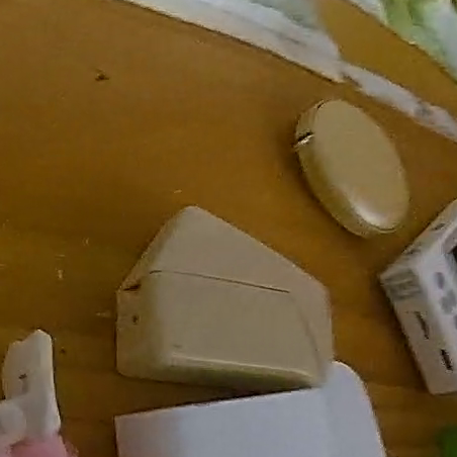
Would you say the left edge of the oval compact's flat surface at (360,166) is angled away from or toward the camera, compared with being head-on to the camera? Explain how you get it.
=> Normal (right, down, forward): [0.56, -0.33, -0.76]
Result: toward
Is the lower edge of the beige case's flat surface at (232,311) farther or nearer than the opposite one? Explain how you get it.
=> Normal (right, down, forward): [0.55, -0.43, -0.72]
Result: nearer
